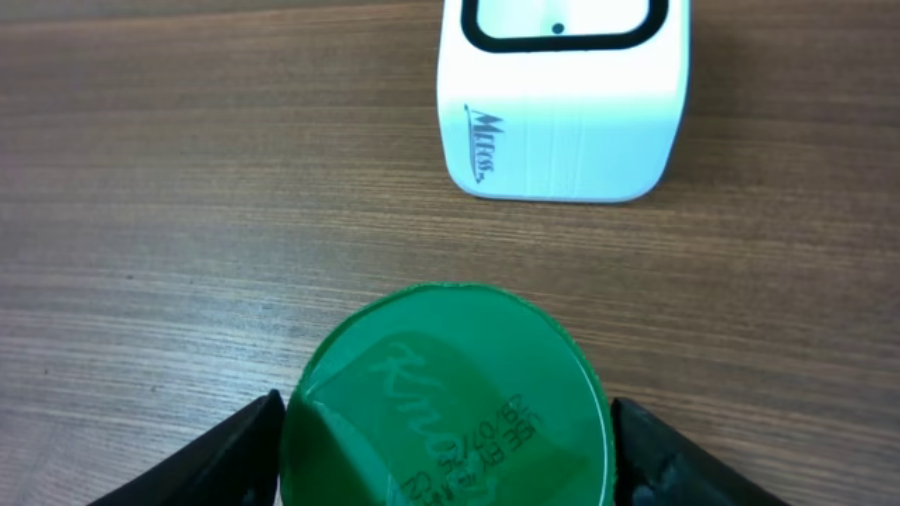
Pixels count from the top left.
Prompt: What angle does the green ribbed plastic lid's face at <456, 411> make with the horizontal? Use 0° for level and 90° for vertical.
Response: 10 degrees

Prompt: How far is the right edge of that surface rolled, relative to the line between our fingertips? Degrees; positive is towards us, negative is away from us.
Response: 6

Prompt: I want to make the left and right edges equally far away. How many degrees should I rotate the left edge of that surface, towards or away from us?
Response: turn it towards us by 5 degrees

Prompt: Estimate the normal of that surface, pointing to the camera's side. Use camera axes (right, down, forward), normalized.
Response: (-0.09, -0.34, -0.93)

